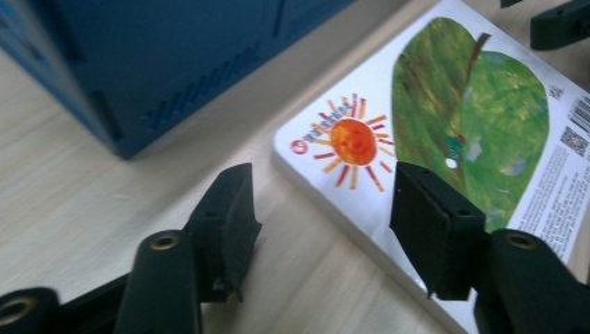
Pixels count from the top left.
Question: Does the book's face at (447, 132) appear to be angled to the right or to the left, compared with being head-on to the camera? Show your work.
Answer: Normal (right, down, forward): x=0.20, y=-0.41, z=-0.89
Result: To the right

